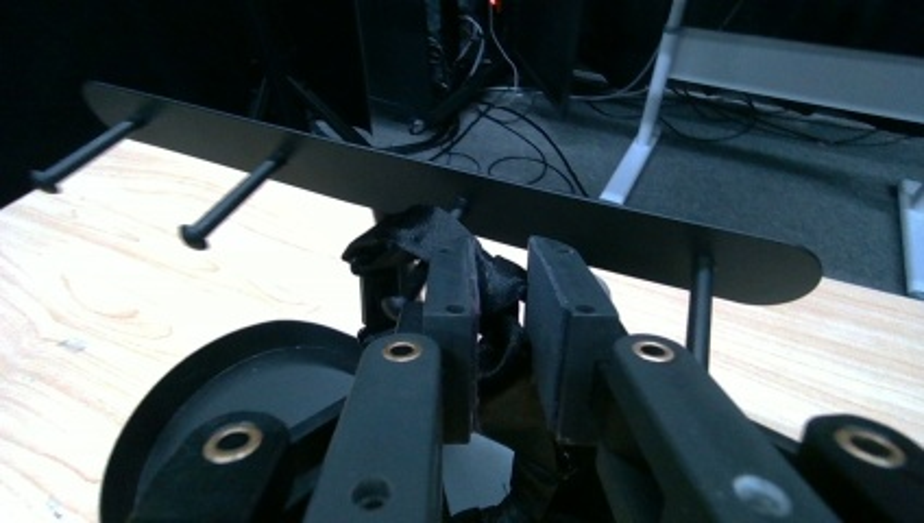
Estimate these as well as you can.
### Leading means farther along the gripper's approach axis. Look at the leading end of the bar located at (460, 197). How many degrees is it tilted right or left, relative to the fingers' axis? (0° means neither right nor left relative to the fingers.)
Left by 69°.

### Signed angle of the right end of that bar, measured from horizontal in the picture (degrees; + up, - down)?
-14

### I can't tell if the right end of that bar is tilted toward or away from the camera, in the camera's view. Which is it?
Toward.

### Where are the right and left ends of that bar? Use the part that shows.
(816, 288) and (84, 103)

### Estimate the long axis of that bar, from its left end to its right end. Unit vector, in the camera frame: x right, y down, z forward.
x=0.92, y=0.27, z=-0.28

